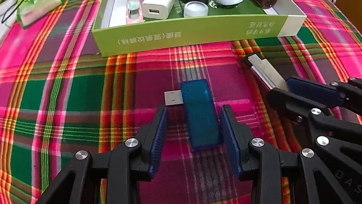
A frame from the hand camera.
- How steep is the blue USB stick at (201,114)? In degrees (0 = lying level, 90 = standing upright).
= 4°
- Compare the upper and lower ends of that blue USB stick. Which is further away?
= Upper
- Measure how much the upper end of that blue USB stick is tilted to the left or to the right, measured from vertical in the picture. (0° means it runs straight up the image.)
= Left by 9°
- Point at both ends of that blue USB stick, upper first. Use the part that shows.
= (195,79) and (207,149)
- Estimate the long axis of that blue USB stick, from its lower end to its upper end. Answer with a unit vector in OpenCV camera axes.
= (-0.11, -0.93, 0.36)
